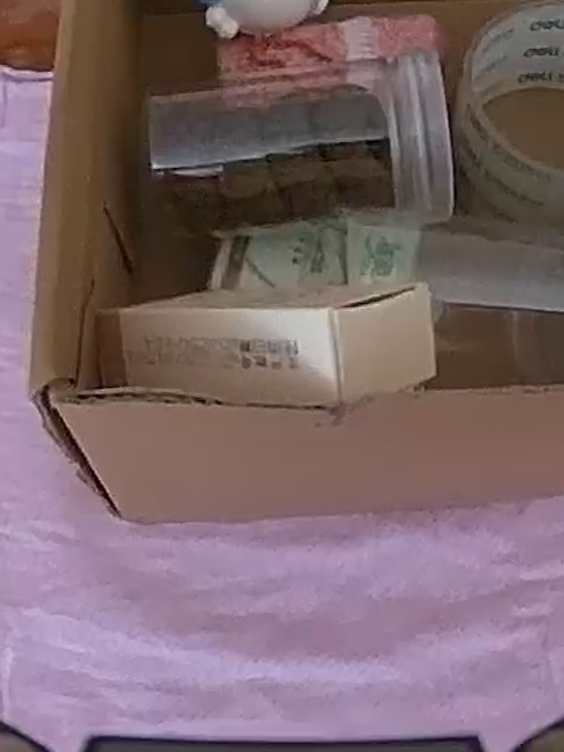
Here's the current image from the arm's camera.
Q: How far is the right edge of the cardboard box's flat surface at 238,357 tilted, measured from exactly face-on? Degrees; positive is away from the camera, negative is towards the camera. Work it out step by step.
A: Normal (right, down, forward): x=-0.62, y=0.17, z=-0.76
Result: -42
